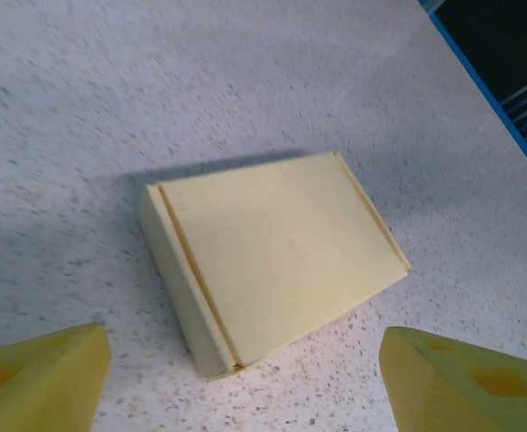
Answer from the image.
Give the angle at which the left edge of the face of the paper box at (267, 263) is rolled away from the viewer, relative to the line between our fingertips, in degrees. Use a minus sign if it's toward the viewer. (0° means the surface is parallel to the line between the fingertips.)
-25
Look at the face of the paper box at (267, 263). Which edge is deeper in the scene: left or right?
Right.
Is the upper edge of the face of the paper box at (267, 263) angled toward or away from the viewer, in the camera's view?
Away.
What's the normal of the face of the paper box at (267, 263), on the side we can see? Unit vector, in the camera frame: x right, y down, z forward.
(0.46, -0.46, -0.75)
